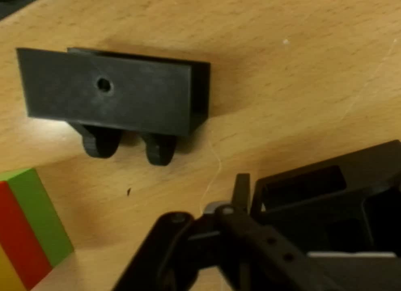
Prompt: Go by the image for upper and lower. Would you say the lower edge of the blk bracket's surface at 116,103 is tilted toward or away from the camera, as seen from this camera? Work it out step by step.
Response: Normal (right, down, forward): (-0.24, 0.36, -0.90)
Result: Away

